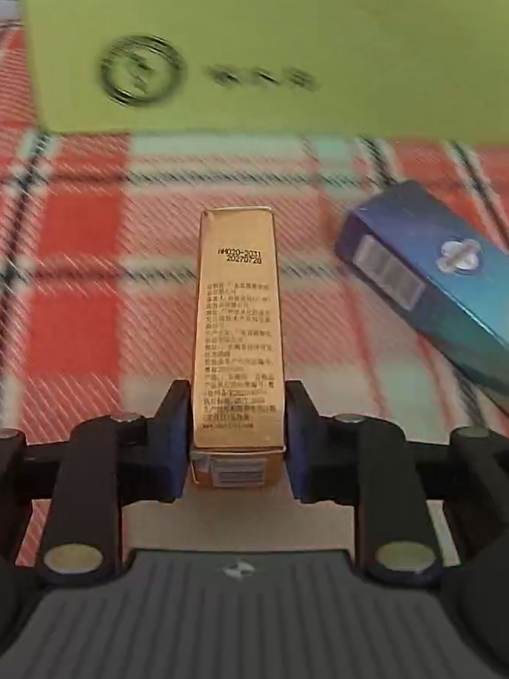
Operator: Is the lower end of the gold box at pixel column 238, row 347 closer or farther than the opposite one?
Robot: Closer
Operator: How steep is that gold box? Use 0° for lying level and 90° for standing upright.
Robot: 2 deg
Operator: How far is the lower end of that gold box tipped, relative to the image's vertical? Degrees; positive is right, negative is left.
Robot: 0
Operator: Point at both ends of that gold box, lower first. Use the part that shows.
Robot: column 239, row 488 and column 237, row 206
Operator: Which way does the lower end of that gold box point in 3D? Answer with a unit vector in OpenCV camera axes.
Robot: x=0.02, y=0.82, z=-0.57
